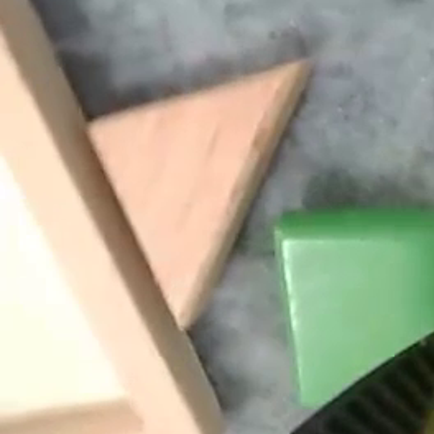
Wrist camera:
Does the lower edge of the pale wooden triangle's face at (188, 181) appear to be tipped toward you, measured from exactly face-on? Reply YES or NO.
NO
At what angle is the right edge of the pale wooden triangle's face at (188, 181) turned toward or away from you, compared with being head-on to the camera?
28 degrees toward
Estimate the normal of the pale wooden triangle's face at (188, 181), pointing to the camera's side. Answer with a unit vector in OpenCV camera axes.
[-0.41, 0.37, -0.84]
